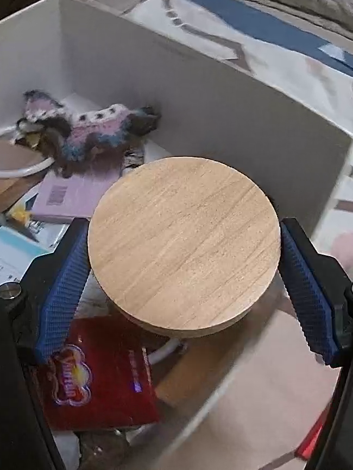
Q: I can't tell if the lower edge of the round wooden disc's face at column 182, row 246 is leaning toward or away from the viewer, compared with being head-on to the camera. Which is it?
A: Toward the viewer.
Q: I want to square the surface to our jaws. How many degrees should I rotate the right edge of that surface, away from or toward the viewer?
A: 0 degrees.
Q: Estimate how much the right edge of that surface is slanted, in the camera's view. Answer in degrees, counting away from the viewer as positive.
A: -1
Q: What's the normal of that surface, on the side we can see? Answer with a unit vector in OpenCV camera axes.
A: x=-0.02, y=-0.44, z=-0.90
